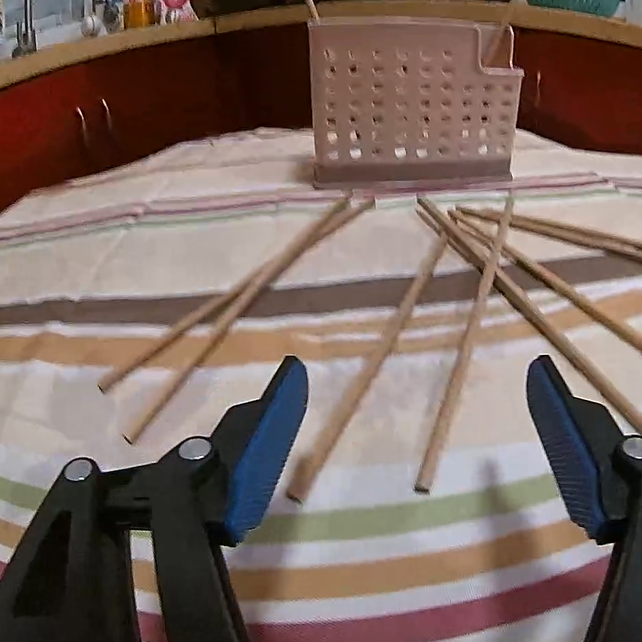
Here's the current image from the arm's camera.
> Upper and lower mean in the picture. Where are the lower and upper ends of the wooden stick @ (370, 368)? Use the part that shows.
(292, 499) and (447, 235)
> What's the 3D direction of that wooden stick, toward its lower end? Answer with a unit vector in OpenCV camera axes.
[-0.49, 0.61, -0.63]
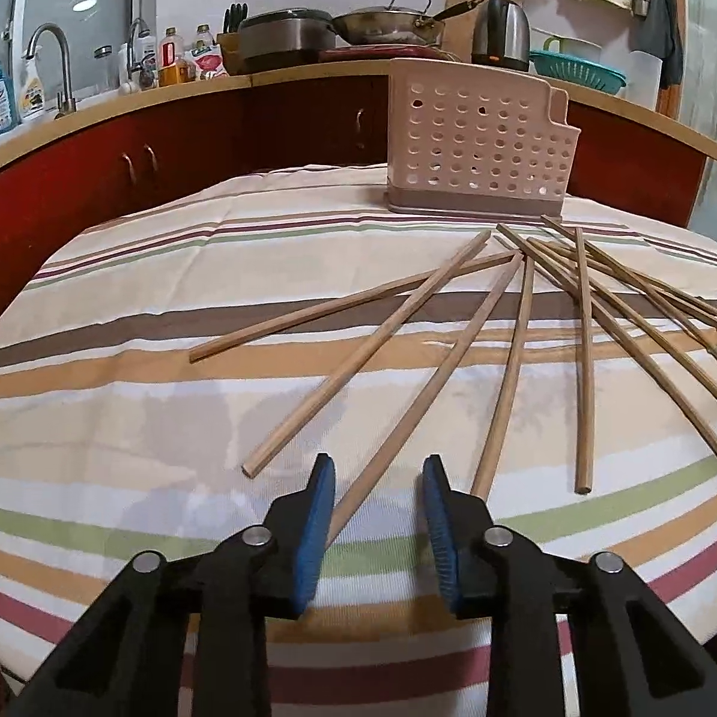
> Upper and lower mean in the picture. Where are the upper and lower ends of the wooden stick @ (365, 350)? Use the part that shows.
(488, 230) and (245, 474)
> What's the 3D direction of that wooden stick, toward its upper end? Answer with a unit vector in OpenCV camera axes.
[0.57, -0.57, 0.59]
